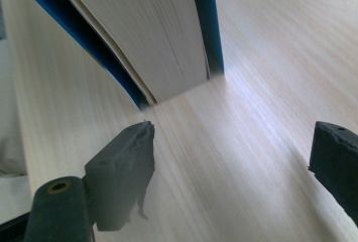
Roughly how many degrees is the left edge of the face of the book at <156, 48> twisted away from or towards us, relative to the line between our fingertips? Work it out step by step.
Normal (right, down, forward): [0.38, 0.78, -0.49]
Line between the fingertips: [0.99, 0.01, -0.15]
Result: towards by 27 degrees
